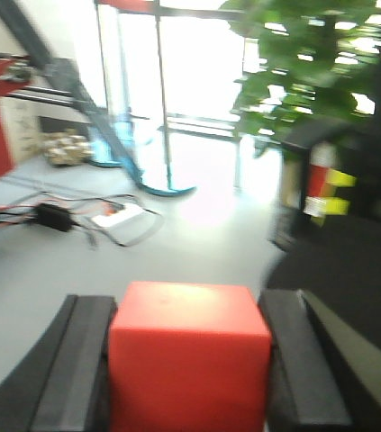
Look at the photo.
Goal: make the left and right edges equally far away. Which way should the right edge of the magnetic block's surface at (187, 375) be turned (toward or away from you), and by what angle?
turn it 1° toward me
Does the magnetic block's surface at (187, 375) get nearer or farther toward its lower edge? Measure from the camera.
farther
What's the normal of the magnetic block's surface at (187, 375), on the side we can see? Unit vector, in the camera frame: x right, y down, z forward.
[0.03, 0.22, -0.98]
